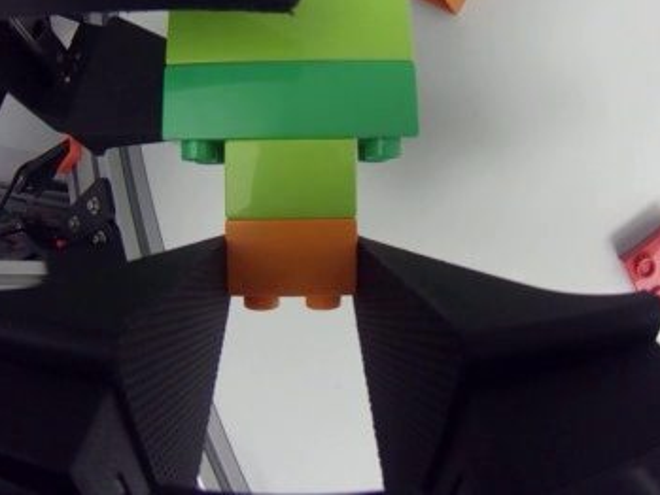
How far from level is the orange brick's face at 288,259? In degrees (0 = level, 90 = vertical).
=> 35°
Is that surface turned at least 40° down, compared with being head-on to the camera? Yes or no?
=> no
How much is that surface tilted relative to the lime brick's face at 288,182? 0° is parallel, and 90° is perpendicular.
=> 4°
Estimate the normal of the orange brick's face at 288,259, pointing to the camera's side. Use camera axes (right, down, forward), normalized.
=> (0.04, 0.24, -0.97)
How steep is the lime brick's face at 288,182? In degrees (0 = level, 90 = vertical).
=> 35°
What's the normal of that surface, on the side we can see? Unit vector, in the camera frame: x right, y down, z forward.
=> (0.05, 0.16, -0.99)
